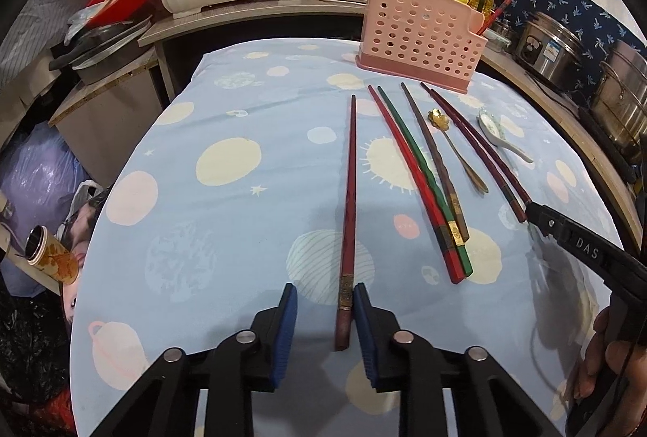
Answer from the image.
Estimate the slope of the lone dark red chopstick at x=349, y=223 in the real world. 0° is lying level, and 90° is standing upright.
1°.
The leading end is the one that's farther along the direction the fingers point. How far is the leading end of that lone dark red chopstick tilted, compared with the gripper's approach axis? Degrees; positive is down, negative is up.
-41
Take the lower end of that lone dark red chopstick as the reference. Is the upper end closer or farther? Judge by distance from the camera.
Farther.
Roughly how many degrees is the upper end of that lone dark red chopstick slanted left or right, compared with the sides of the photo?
Right by 3°.
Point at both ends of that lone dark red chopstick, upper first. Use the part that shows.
x=353, y=94 and x=341, y=351
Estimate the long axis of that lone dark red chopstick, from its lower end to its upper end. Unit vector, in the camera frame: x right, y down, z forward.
(0.10, -0.81, 0.57)
